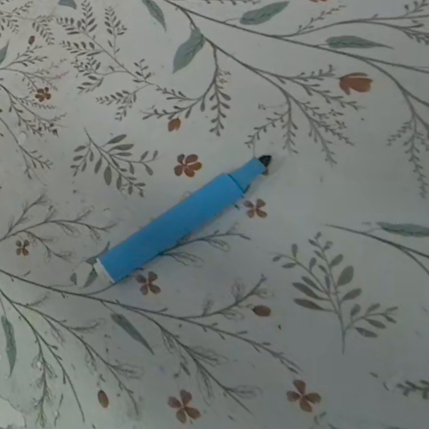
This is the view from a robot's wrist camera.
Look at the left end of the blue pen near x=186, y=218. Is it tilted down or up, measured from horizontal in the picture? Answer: down
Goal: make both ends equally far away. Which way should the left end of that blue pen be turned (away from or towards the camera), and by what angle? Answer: turn it 4° away from the camera
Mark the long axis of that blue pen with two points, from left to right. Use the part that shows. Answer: x=106, y=273 and x=272, y=158
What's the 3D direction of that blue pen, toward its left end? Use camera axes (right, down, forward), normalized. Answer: (-0.78, 0.62, -0.10)
